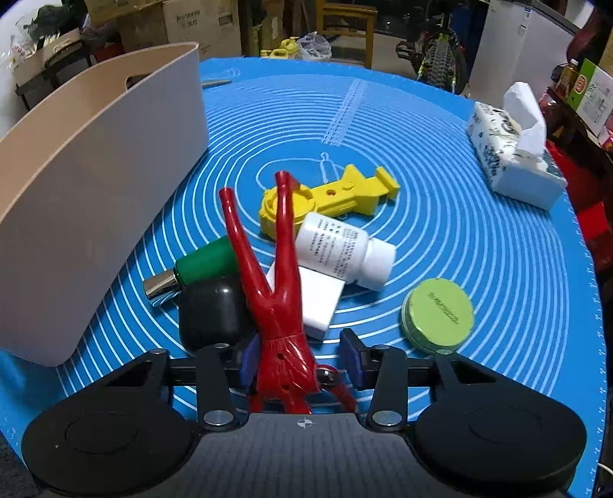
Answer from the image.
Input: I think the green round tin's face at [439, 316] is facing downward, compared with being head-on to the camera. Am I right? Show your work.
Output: Normal (right, down, forward): x=-0.01, y=-0.55, z=-0.84
Result: Nope.
